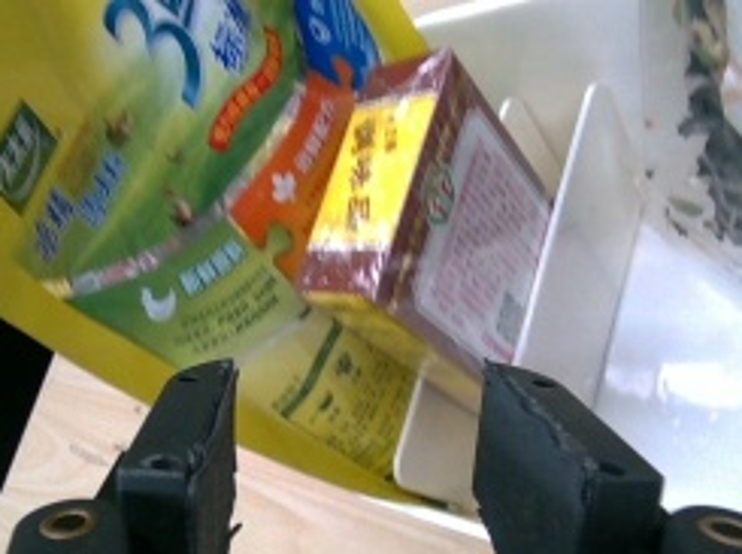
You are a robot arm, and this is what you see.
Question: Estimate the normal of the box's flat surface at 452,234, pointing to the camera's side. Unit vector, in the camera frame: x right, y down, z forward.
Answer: [0.79, 0.03, -0.61]

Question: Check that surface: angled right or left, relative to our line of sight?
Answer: Right.

